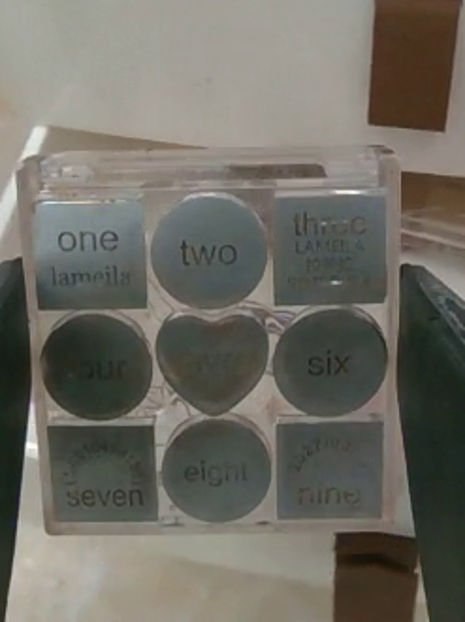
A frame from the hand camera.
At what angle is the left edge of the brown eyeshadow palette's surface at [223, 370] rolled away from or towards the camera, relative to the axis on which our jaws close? Towards the camera by 2°
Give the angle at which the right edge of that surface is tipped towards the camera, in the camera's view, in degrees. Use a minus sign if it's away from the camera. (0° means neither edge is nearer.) -1
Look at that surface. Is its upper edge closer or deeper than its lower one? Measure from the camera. Closer
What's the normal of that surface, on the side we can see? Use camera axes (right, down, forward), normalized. [0.03, 0.29, -0.96]
